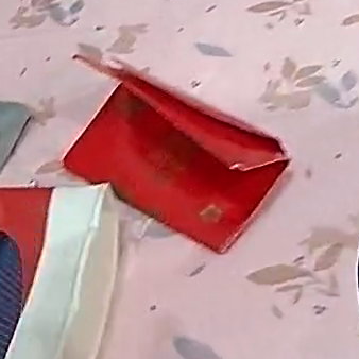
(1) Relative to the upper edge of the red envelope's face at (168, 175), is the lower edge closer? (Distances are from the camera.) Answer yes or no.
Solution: Yes.
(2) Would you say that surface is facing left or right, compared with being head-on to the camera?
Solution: Left.
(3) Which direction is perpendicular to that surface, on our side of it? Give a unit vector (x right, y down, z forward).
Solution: x=-0.31, y=-0.40, z=-0.86
